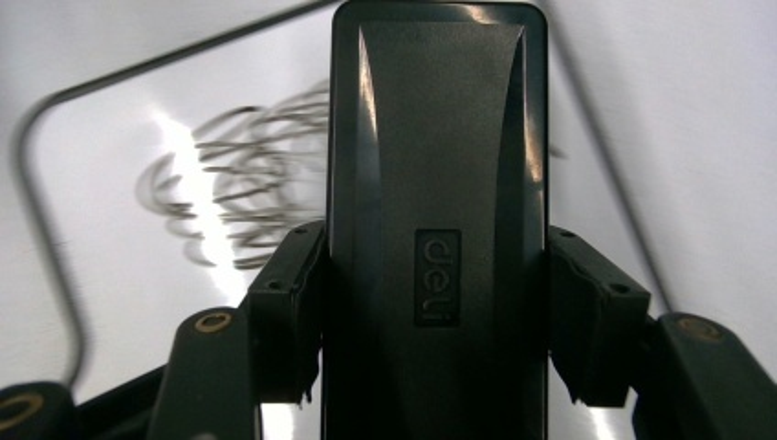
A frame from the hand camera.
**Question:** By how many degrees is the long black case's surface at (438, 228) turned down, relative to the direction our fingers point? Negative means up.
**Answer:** -20

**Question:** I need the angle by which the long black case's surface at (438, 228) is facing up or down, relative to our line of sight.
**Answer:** Up by 2°

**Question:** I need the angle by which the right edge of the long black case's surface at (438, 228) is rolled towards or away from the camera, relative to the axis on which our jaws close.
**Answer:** Towards the camera by 1°

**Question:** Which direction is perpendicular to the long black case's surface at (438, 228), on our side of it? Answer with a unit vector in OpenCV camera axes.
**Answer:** x=-0.01, y=-0.06, z=-1.00

